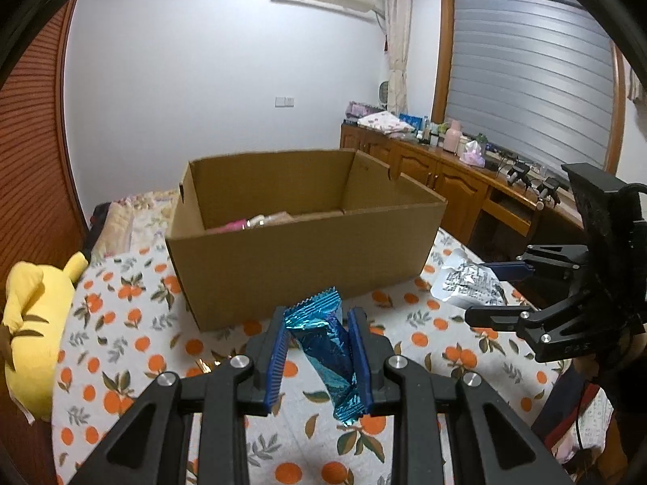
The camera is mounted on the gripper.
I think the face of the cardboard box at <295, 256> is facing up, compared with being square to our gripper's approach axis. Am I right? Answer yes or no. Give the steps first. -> Normal (right, down, forward): [0.40, 0.57, -0.71]
Fingers: [-0.02, -0.23, 0.97]
Result: no
